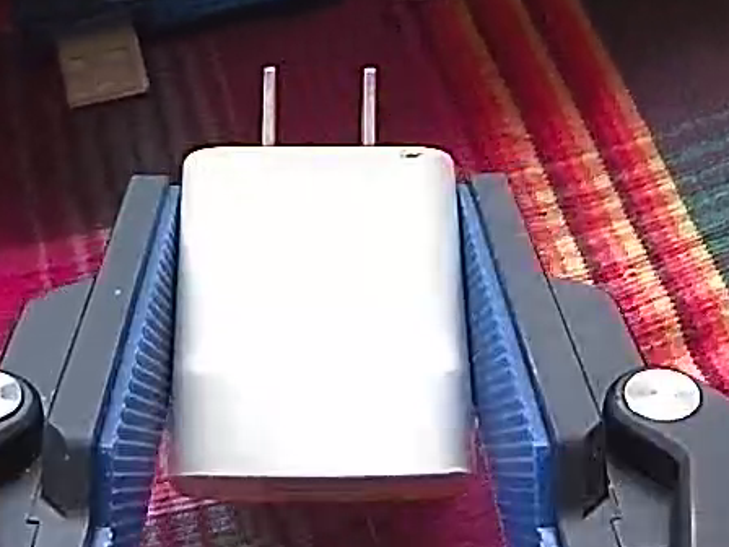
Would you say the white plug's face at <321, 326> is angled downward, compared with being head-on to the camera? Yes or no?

No

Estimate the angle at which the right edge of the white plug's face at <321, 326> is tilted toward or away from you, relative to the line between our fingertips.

2 deg away from me

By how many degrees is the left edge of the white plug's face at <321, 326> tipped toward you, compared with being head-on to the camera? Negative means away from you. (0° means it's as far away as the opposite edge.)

4

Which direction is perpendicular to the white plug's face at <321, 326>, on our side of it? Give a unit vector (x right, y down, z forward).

[0.10, -0.36, -0.93]

